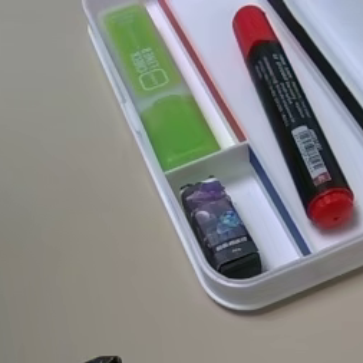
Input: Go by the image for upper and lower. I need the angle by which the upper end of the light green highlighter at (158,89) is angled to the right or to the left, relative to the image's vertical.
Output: 28 degrees to the left
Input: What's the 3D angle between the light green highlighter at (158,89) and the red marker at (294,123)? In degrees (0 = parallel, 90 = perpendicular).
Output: 8 degrees
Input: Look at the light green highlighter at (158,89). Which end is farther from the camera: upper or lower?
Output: the upper end
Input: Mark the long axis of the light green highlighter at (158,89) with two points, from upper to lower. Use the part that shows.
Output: (115,8) and (196,162)
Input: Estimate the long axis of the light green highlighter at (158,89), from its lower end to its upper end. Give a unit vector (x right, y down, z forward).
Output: [-0.33, -0.66, 0.68]
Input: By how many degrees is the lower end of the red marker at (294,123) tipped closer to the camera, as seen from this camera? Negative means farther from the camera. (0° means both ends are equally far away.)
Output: 45
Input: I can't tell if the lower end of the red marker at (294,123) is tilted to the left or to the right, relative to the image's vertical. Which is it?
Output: to the right
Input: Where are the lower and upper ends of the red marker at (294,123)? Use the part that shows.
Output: (339,227) and (244,7)
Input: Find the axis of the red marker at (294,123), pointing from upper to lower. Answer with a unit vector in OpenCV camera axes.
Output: [0.20, 0.71, -0.67]
